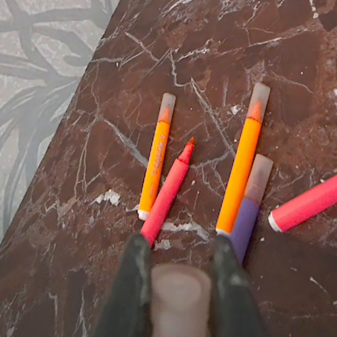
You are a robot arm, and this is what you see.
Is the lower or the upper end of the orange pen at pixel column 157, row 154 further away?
upper
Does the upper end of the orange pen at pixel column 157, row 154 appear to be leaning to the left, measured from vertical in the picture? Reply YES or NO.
NO
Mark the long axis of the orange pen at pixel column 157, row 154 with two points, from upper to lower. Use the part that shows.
column 170, row 93 and column 144, row 219
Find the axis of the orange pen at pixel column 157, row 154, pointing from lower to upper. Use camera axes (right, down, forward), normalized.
(0.19, -0.90, 0.39)
